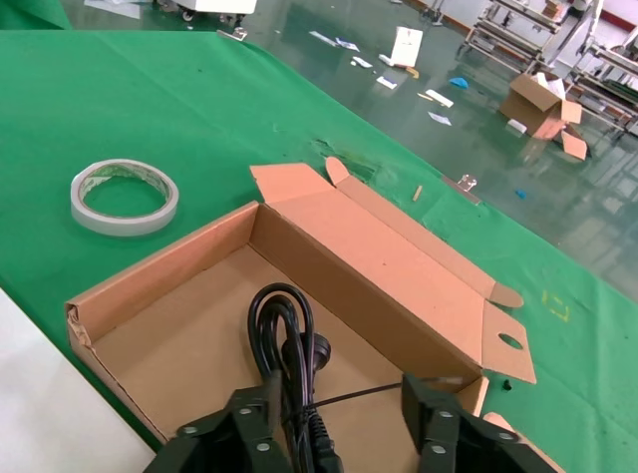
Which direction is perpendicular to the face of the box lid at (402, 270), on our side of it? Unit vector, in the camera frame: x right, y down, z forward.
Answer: [0.50, -0.78, -0.37]
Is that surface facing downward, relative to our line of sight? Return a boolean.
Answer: False
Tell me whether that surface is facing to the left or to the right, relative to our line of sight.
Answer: Right
